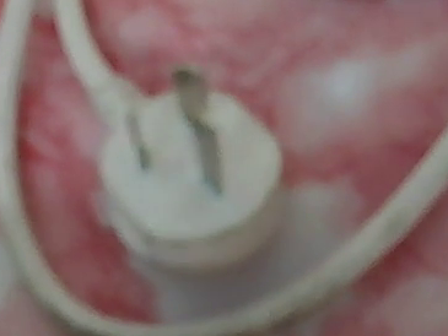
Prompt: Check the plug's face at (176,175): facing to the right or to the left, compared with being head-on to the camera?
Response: left

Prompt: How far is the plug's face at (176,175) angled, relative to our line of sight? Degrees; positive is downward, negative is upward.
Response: -16

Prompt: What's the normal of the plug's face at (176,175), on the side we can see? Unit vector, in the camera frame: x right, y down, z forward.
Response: [-0.35, -0.27, -0.90]

